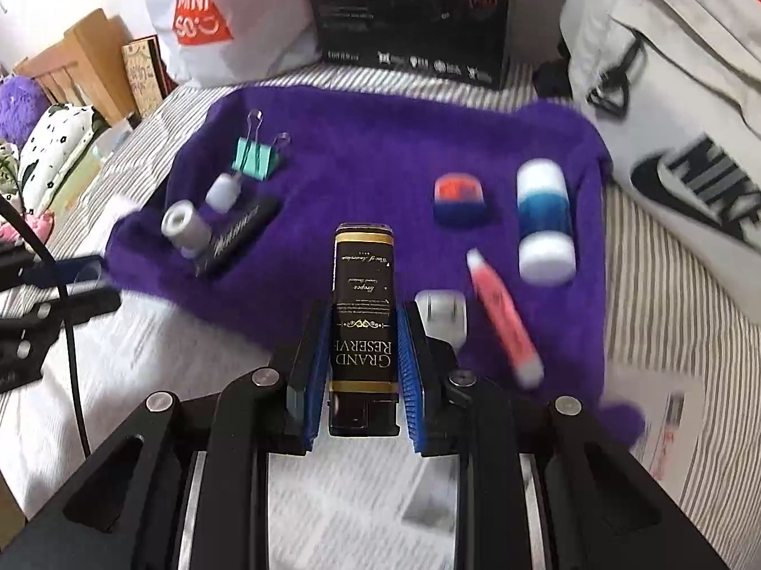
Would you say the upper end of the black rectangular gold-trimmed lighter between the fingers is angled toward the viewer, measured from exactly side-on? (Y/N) N
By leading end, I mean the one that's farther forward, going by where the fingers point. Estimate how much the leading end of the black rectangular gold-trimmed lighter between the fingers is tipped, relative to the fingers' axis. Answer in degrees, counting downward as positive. -48
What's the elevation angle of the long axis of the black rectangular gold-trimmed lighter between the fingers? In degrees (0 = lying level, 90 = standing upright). 8 degrees.
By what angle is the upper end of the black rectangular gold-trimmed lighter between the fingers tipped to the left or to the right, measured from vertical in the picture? 1 degree to the right.
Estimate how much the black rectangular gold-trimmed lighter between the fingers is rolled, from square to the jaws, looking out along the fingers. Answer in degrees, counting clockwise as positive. 1
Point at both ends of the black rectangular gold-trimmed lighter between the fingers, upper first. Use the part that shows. (364,223) and (360,436)
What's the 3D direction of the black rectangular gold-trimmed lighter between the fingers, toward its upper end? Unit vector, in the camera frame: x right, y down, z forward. (0.00, -0.96, 0.29)
